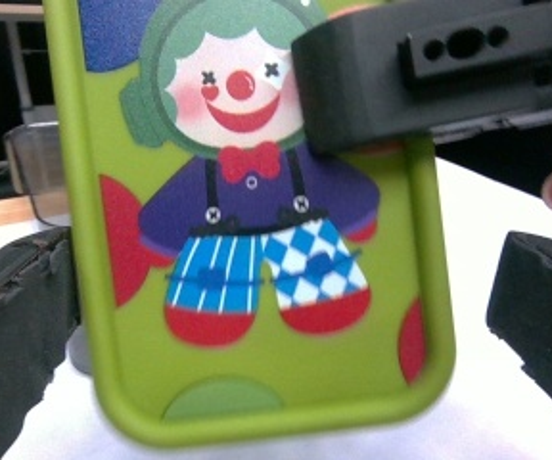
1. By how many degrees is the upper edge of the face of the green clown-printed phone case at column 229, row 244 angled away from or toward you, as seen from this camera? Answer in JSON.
{"direction": "toward", "degrees": 5}
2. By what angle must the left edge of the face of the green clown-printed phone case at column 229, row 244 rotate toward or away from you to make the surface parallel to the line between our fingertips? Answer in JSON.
{"turn": "toward", "degrees": 2}
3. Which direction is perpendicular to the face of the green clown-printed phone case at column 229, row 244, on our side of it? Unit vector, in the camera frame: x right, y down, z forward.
x=0.04, y=0.05, z=-1.00
